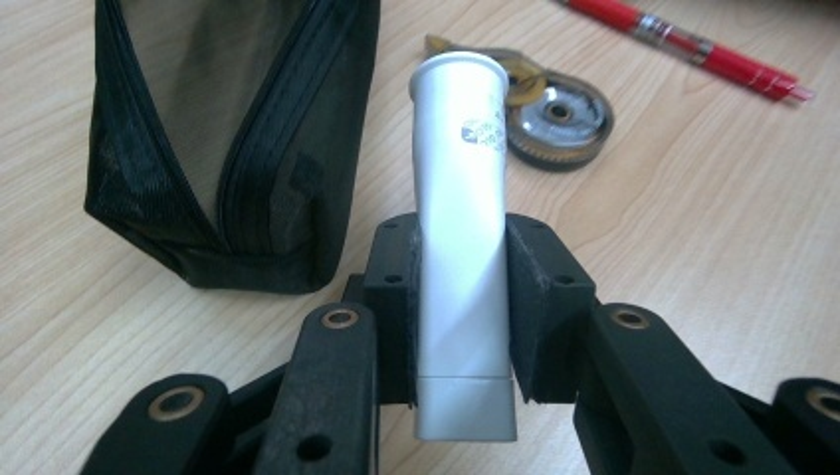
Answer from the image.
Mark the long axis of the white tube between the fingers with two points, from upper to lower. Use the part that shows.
<456, 53> and <467, 440>
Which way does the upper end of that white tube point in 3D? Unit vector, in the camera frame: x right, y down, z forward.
(0.00, -0.95, 0.31)
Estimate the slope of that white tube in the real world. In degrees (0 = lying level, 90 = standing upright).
11°
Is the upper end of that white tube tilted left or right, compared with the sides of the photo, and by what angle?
Left by 2°
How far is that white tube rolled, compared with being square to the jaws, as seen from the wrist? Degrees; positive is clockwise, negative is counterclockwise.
0
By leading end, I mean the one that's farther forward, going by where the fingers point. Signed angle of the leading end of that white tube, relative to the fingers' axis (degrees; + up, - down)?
55
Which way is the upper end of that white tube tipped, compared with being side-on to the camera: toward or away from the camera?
Away from the camera
